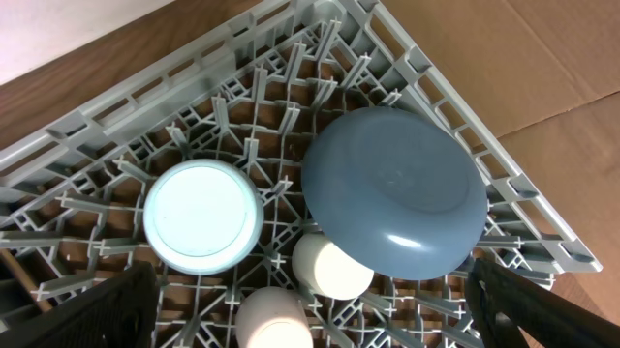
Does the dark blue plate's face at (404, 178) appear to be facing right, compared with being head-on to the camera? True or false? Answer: True.
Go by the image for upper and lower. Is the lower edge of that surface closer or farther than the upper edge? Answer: Closer.
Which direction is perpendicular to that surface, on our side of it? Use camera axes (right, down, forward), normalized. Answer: [0.23, -0.52, -0.83]
